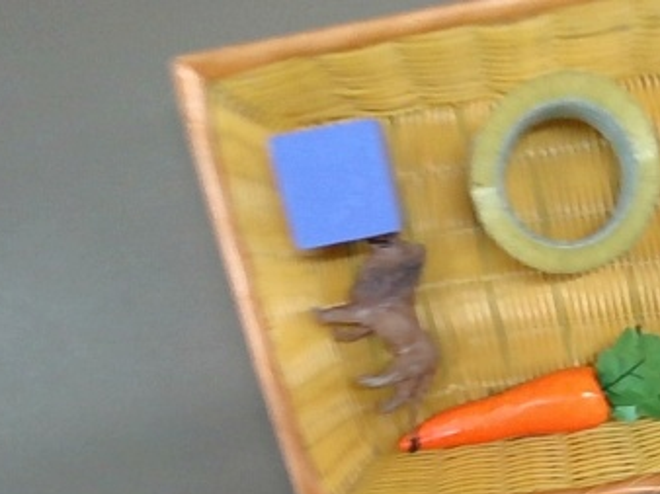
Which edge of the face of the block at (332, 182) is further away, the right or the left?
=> the left edge
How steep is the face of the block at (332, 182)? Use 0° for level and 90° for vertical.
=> 7°
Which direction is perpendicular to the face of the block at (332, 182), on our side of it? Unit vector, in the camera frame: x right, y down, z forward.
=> [-0.20, 0.10, -0.98]
